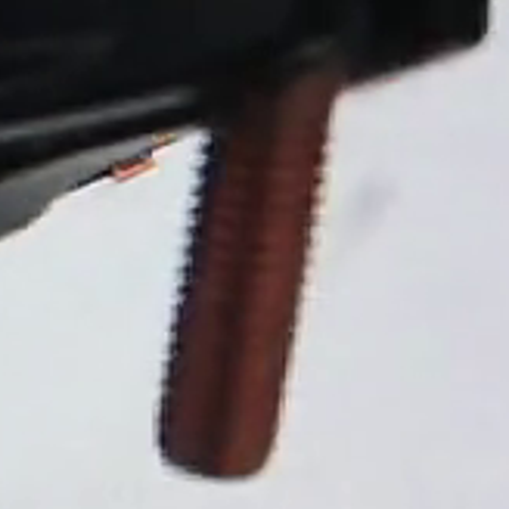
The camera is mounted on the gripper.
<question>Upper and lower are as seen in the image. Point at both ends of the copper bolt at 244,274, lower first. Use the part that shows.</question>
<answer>216,478 and 272,61</answer>
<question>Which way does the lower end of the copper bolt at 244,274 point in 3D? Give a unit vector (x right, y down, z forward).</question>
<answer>(-0.13, 0.99, 0.08)</answer>
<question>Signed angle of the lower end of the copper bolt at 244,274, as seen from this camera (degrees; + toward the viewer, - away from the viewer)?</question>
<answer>-6</answer>
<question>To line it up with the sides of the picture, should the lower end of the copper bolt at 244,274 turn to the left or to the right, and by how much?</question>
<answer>turn it 8 degrees to the right</answer>
